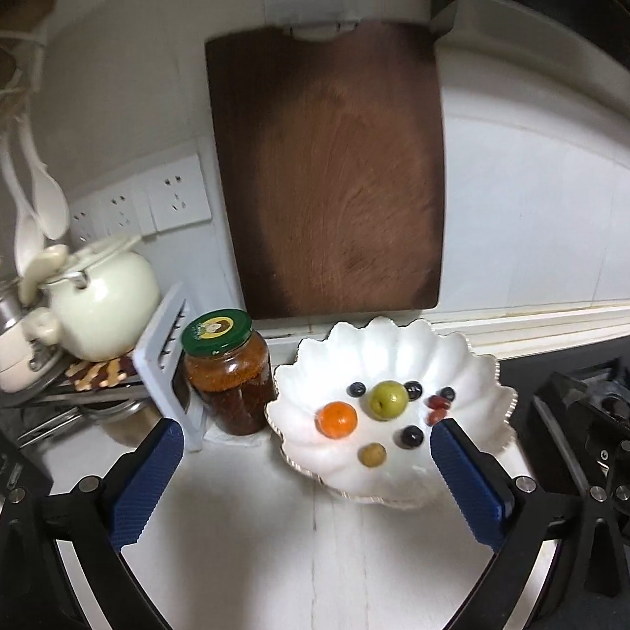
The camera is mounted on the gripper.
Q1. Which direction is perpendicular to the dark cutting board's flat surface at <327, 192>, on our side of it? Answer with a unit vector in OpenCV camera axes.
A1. x=-0.01, y=0.50, z=-0.86

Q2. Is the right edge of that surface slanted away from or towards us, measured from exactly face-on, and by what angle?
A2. away by 2 degrees

